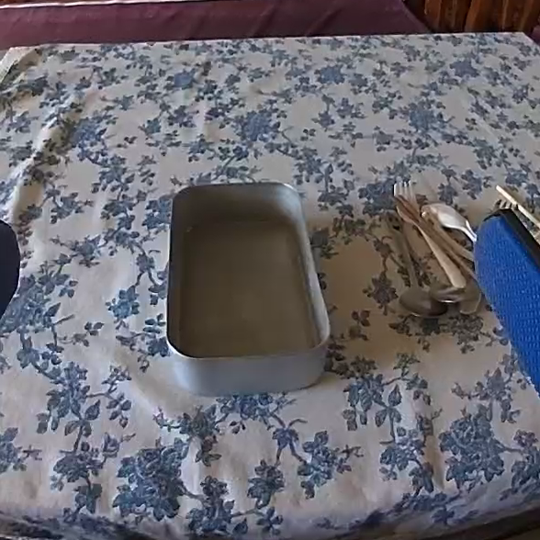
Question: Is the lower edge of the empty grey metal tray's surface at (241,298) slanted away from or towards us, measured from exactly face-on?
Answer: towards

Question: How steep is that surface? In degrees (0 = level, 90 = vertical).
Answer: 1 degree

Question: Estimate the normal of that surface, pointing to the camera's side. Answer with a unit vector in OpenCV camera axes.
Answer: (0.01, -0.68, -0.74)

